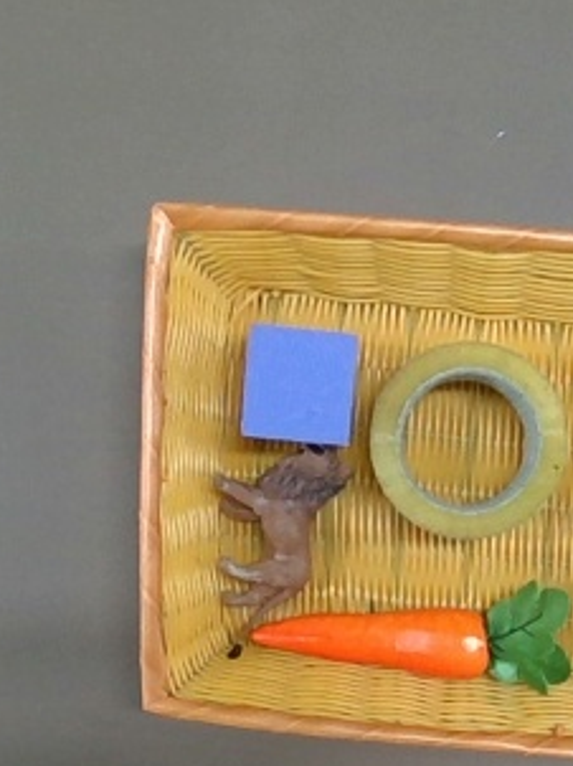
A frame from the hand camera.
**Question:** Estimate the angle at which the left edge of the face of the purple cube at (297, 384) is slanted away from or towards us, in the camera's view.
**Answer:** 5° away from us

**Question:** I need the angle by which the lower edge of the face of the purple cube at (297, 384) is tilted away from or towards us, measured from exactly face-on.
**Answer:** 3° towards us

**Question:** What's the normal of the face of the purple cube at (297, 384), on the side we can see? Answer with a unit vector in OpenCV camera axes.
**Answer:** [-0.09, -0.06, -0.99]

